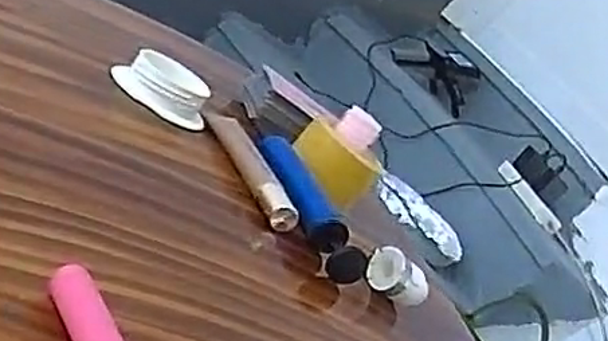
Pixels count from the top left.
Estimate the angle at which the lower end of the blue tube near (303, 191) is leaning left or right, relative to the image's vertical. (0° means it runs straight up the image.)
Right by 31°
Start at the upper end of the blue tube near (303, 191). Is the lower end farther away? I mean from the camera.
No
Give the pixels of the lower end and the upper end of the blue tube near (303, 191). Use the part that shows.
(337, 249) and (267, 134)
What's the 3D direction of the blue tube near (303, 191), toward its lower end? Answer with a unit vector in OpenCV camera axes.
[0.33, 0.57, -0.75]
